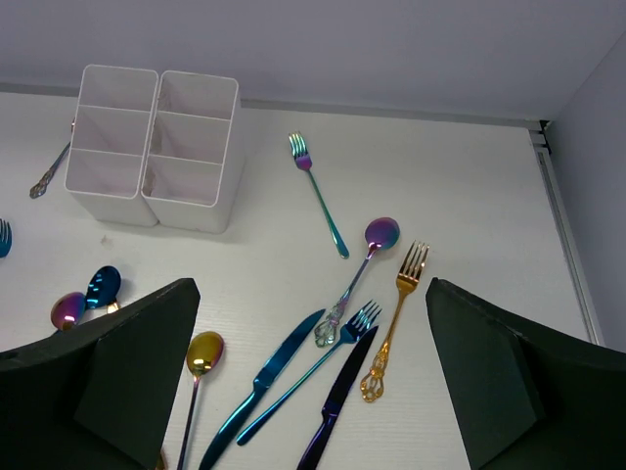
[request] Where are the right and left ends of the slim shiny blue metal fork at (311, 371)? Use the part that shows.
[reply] (377, 305) and (237, 444)
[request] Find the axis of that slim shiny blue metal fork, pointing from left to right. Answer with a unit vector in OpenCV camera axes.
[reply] [0.72, -0.60, 0.34]
